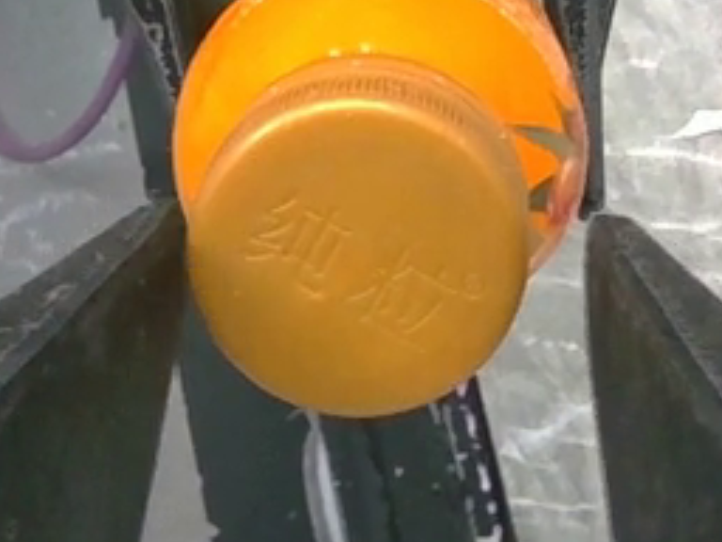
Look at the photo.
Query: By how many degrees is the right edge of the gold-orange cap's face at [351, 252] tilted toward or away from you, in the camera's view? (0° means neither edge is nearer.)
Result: toward by 6 degrees
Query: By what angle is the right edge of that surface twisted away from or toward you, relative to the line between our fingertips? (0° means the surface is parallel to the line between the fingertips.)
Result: toward by 2 degrees
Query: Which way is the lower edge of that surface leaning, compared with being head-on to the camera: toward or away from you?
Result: away
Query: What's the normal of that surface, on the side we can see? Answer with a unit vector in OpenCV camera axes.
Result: x=-0.09, y=0.30, z=-0.95
